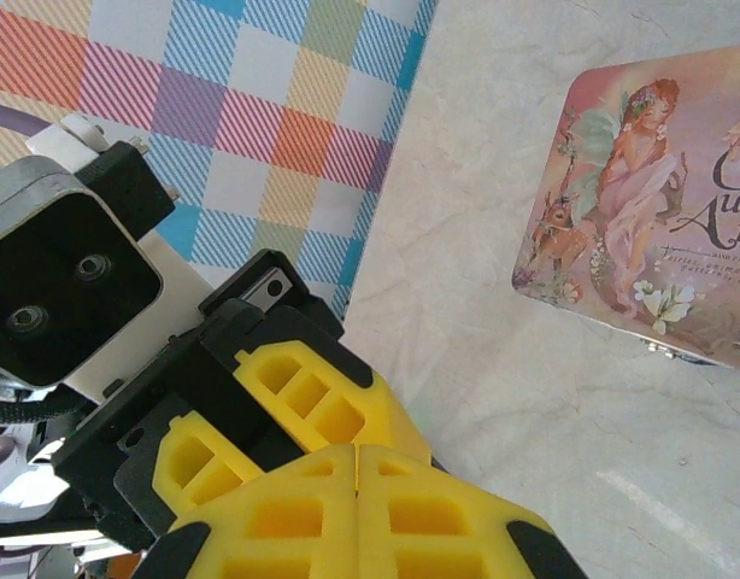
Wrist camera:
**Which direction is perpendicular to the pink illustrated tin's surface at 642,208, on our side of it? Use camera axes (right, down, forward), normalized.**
(-0.83, -0.12, -0.55)

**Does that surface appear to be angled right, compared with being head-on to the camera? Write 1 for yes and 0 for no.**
0

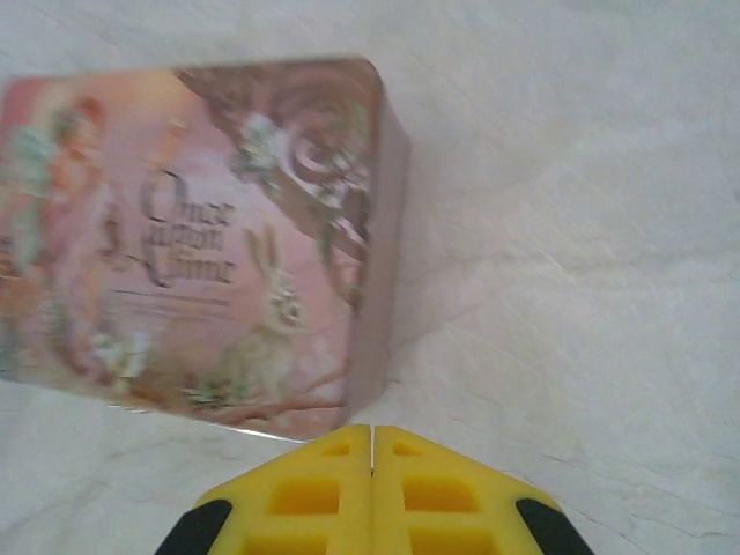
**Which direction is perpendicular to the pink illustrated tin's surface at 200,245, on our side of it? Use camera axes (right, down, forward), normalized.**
(-0.28, -0.07, -0.96)

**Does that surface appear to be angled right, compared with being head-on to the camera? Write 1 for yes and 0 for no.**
0

